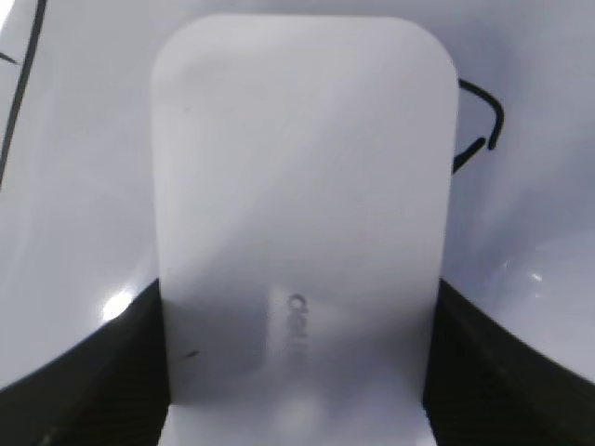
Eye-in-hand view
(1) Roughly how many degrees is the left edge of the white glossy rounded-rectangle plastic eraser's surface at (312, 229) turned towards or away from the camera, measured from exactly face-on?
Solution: 2° towards the camera
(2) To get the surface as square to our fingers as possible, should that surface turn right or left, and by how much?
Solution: Turn it 2° right
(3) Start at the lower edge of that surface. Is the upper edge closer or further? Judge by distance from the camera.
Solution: Closer
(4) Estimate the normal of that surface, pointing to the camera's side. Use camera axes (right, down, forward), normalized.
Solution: x=0.00, y=0.33, z=-0.94
